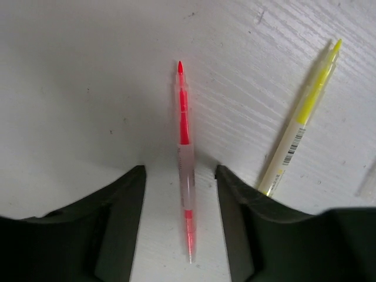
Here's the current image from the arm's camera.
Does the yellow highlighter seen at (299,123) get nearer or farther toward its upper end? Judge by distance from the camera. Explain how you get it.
Ends: upper (340,39); lower (264,194)
Axis, lower to upper (right, down, forward): [0.26, -0.89, -0.38]
Result: Nearer.
